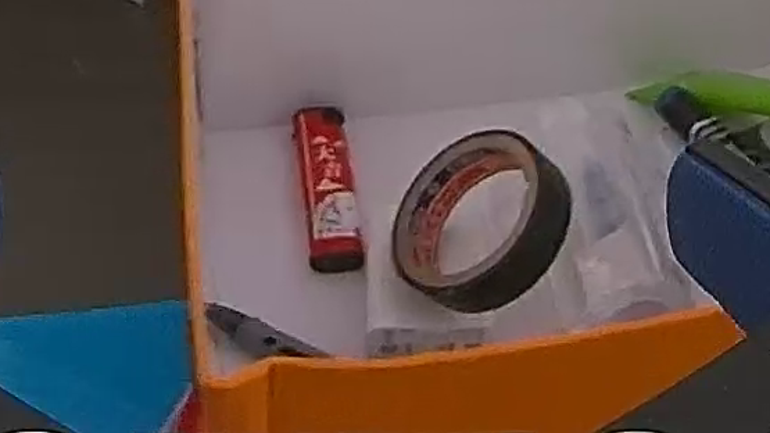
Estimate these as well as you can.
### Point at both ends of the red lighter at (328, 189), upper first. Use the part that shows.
(315, 106) and (341, 273)

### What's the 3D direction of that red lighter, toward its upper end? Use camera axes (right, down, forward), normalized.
x=-0.15, y=-0.72, z=0.68

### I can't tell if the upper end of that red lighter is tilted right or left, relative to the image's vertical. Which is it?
left

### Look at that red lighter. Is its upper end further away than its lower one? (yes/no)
yes

